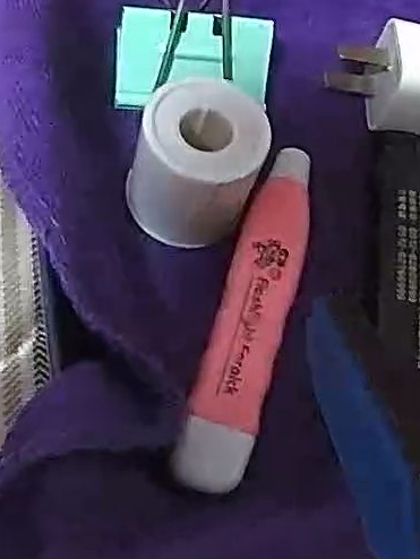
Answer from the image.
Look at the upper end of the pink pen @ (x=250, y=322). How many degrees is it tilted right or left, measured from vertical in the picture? 15 degrees right
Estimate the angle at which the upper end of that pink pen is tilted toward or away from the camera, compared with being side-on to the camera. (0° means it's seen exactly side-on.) 26 degrees away
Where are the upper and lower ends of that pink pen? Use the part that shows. (x=292, y=150) and (x=201, y=491)
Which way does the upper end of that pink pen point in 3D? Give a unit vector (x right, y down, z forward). (0.25, -0.86, 0.45)
